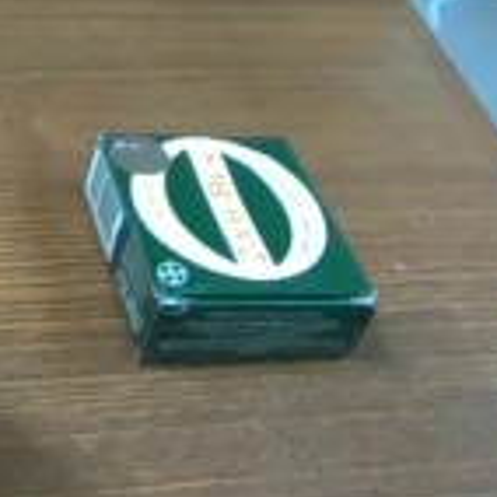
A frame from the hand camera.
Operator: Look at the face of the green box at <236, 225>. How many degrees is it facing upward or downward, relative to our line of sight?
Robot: Up by 46 degrees
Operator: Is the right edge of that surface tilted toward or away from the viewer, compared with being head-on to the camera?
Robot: Away
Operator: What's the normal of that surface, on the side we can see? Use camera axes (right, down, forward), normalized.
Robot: [0.29, -0.68, -0.68]
